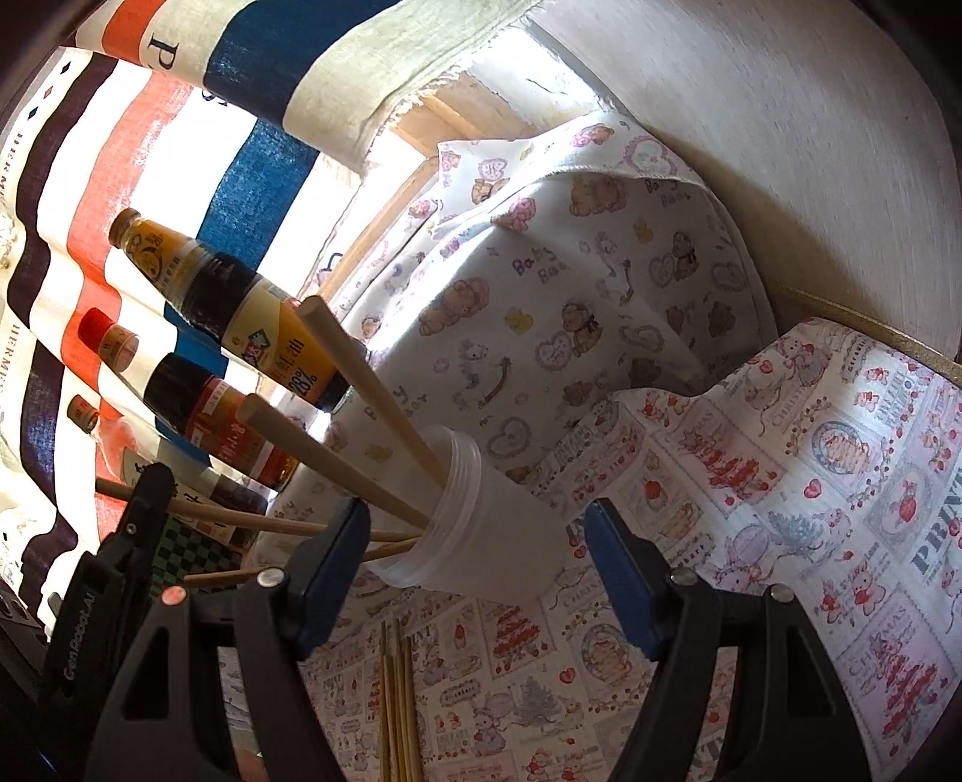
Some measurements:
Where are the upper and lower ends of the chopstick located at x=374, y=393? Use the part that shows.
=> x=305, y=299 and x=447, y=484
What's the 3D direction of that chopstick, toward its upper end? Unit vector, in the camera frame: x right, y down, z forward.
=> [-0.22, -0.57, -0.79]
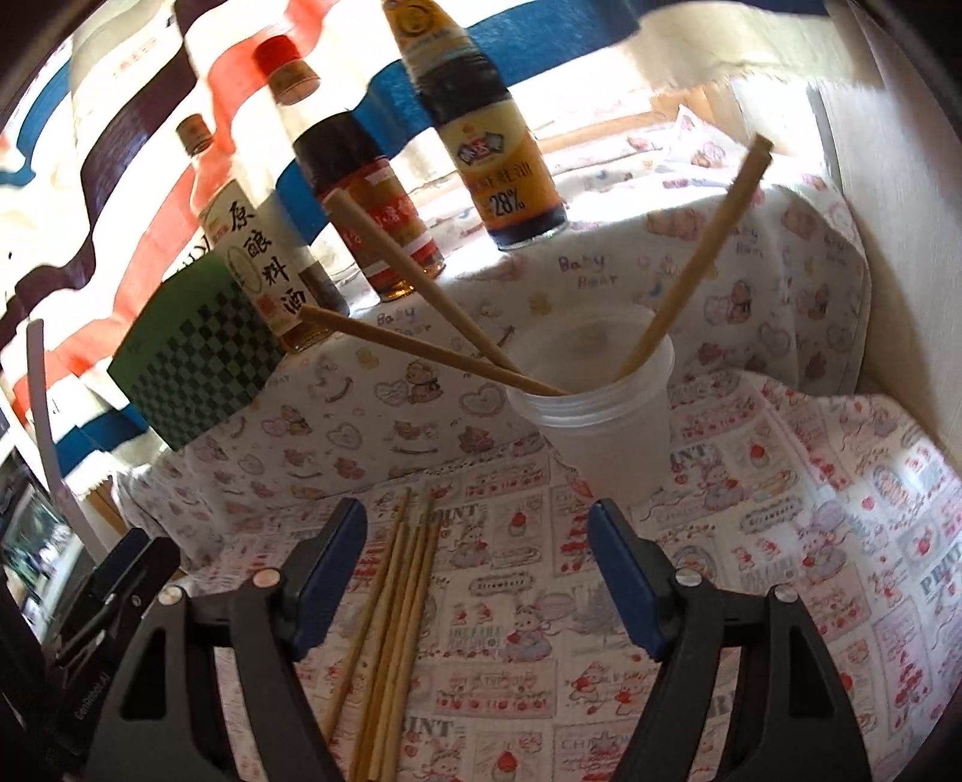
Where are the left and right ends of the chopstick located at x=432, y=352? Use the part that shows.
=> x=298, y=311 and x=564, y=397
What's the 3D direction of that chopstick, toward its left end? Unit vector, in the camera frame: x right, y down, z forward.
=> [-0.85, -0.25, -0.47]
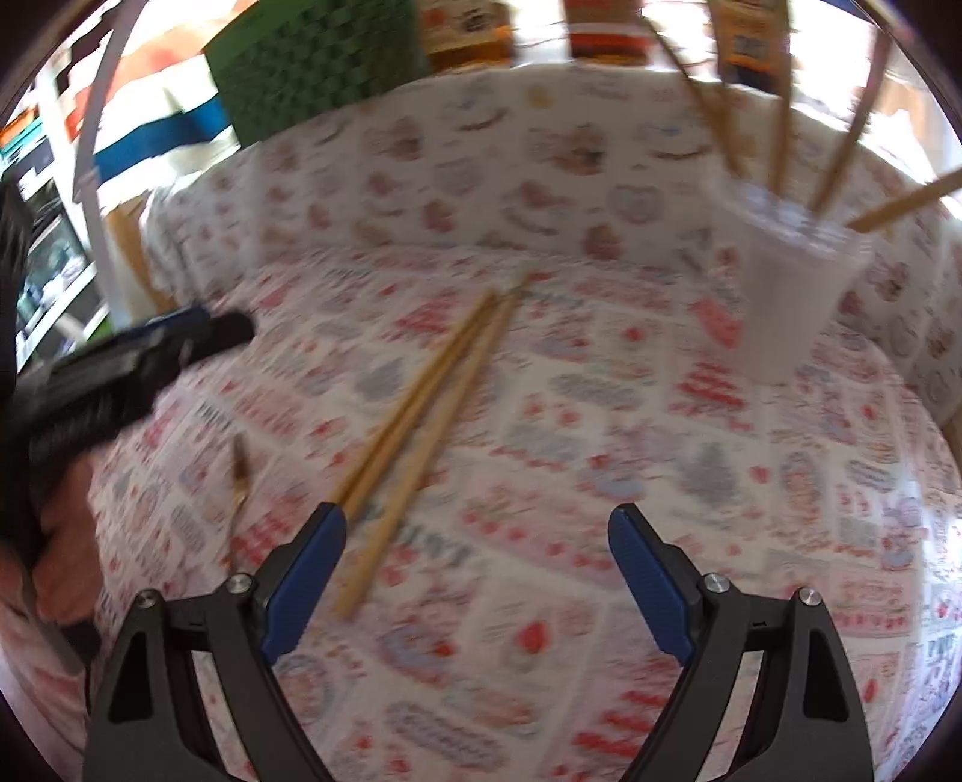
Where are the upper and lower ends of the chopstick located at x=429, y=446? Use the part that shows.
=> x=524, y=276 and x=338, y=616
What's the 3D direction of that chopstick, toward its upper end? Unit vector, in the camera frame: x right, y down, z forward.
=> [0.38, -0.74, 0.56]
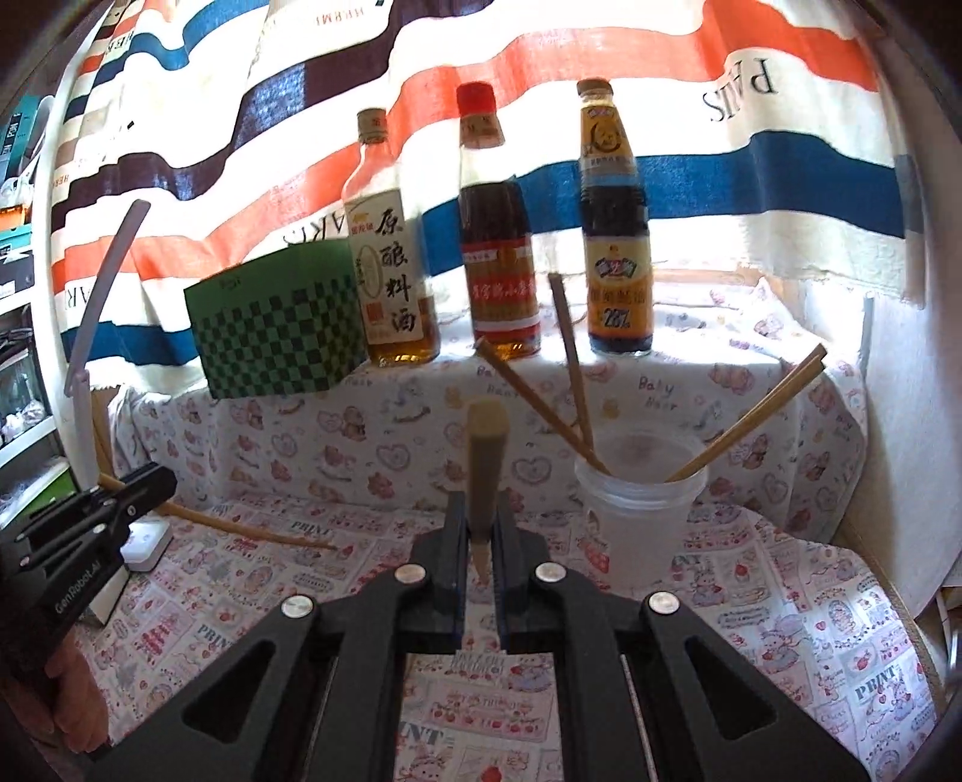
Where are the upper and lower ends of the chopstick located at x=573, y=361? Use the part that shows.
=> x=553, y=272 and x=588, y=451
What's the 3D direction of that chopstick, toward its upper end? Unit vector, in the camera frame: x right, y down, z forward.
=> [-0.30, -0.76, -0.57]
